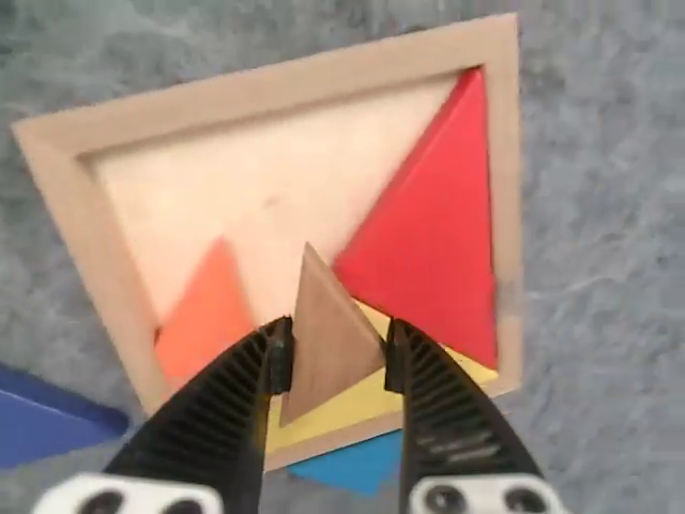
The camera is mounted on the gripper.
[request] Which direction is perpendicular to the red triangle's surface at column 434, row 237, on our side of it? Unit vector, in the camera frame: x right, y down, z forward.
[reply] x=0.23, y=0.38, z=-0.90
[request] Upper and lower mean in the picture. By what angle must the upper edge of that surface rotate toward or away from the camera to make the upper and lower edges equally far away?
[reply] turn it 22 degrees away from the camera
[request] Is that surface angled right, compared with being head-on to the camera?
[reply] yes
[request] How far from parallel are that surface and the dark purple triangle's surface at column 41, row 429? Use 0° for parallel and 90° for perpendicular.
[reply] 2 degrees
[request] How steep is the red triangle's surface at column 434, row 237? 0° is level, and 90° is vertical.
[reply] 1 degree
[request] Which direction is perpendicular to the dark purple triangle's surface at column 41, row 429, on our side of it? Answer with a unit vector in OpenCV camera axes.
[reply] x=0.27, y=0.37, z=-0.89
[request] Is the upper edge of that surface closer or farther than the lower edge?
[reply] closer
